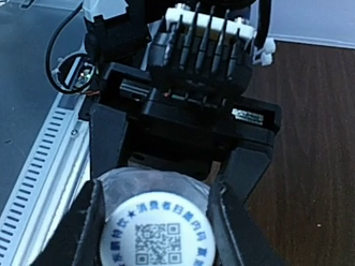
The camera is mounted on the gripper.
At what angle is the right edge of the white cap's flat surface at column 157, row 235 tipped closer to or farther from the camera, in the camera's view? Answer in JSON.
{"direction": "none", "degrees": 0}
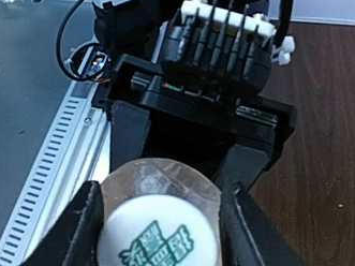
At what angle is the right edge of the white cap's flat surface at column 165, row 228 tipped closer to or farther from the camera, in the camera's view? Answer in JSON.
{"direction": "closer", "degrees": 3}
